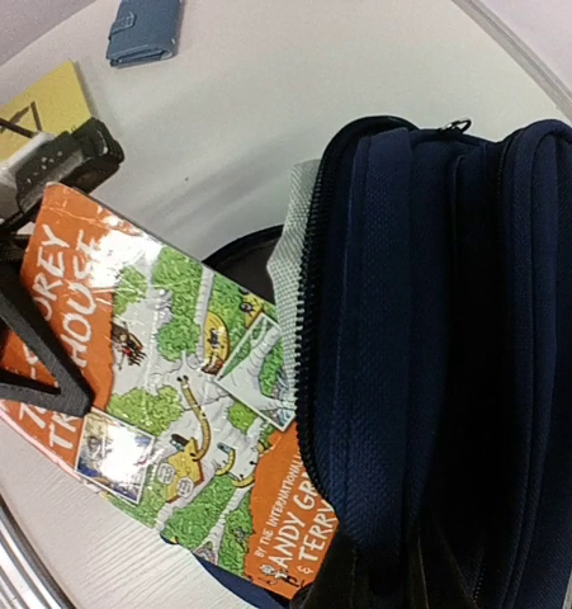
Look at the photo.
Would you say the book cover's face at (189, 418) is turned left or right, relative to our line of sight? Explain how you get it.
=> Normal (right, down, forward): x=-0.08, y=0.07, z=-0.99
Result: Left.
